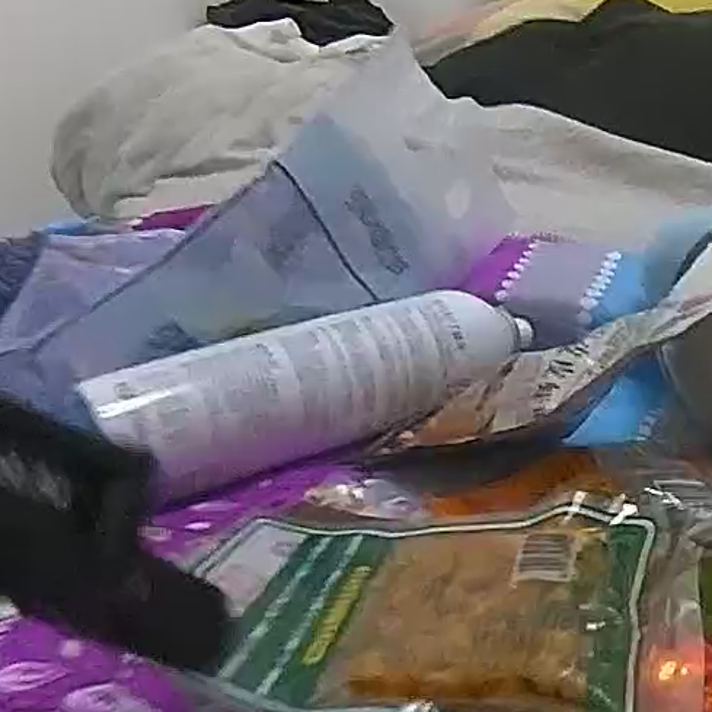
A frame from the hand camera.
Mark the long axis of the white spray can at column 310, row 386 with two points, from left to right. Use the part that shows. column 96, row 458 and column 528, row 323
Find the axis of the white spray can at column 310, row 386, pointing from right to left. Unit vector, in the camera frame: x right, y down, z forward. (-0.83, 0.23, -0.50)
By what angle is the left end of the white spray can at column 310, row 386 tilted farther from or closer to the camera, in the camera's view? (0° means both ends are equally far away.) closer by 29 degrees
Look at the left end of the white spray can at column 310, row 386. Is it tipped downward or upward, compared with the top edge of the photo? down
